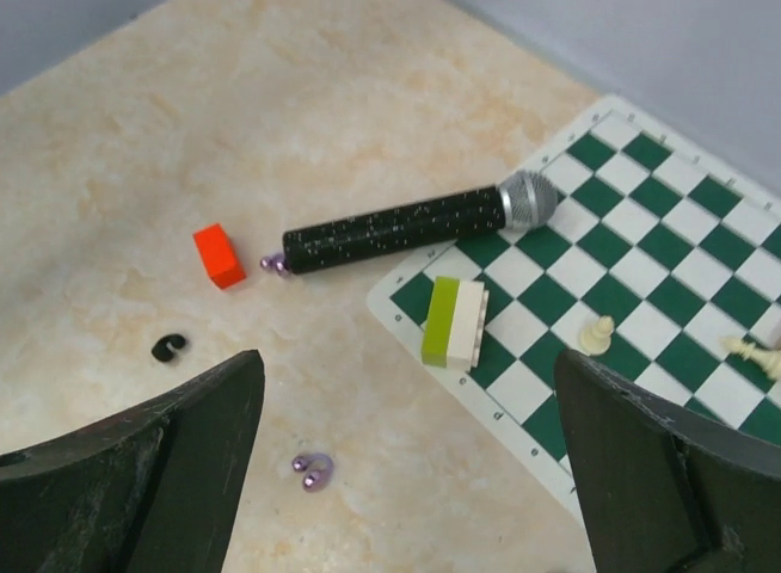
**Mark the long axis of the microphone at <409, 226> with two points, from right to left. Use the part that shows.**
<558, 192> and <259, 261>

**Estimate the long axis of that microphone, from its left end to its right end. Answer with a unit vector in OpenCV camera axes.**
x=0.97, y=-0.22, z=-0.06

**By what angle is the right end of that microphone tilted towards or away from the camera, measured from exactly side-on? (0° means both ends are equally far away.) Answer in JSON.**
{"direction": "none", "degrees": 0}

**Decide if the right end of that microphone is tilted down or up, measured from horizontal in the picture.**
Up

